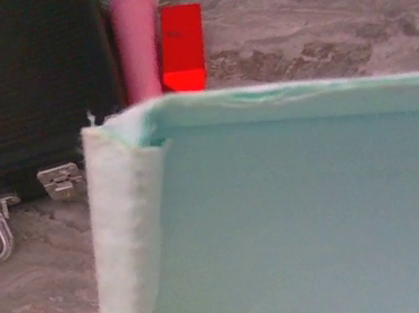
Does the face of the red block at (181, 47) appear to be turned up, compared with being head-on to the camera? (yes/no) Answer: yes
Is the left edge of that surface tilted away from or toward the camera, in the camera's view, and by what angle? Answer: 0°
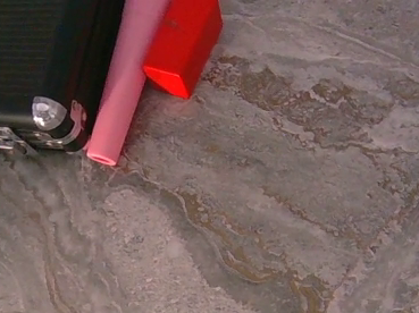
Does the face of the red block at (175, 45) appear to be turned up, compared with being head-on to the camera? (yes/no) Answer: yes
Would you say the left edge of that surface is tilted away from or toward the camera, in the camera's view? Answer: away
